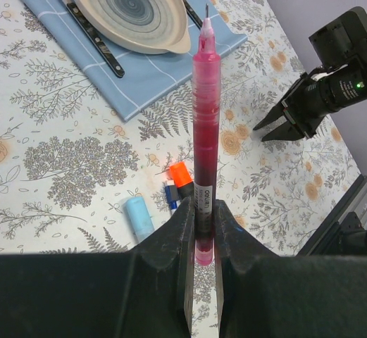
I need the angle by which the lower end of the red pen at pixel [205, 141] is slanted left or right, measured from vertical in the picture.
Left by 1°

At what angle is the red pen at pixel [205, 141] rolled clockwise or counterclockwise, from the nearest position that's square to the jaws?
Clockwise by 1°

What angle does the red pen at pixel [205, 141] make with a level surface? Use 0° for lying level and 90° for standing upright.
45°

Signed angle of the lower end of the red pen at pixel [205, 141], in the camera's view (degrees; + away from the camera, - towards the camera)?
38

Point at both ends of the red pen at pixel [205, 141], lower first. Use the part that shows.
[203, 265] and [208, 5]

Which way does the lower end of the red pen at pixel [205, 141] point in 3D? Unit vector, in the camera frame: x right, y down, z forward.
x=0.03, y=0.81, z=0.59

